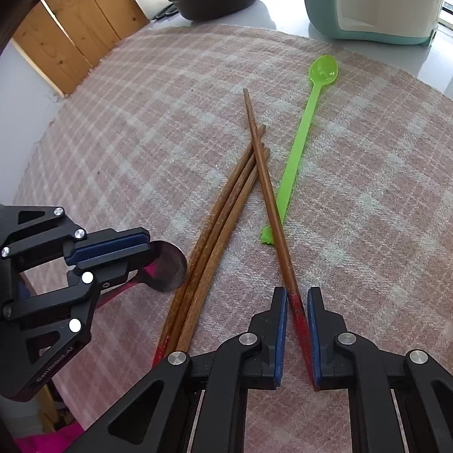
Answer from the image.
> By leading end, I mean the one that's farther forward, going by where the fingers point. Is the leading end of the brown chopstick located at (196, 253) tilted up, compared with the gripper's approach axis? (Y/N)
Y
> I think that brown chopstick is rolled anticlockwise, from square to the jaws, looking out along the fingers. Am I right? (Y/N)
N
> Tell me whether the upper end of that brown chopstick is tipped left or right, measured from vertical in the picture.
right
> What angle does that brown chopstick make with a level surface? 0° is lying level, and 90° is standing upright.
1 degree
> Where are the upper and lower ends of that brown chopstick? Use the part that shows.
(252, 144) and (156, 367)
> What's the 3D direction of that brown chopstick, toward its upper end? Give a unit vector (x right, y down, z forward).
x=0.43, y=-0.90, z=0.09
